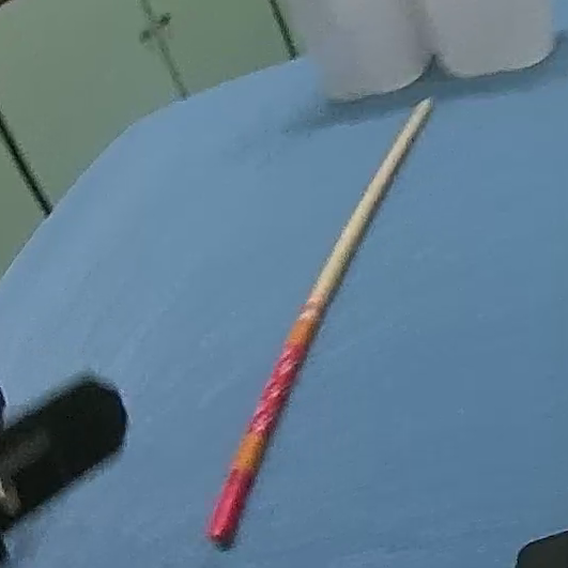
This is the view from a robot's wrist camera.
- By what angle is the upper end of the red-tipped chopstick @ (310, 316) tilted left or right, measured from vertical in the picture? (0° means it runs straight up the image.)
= 26 degrees right.
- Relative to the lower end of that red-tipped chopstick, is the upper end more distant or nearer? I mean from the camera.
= More distant.
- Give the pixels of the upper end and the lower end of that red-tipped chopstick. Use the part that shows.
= (429, 99) and (216, 544)
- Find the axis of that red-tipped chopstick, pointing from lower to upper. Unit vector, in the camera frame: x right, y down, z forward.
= (0.39, -0.66, 0.64)
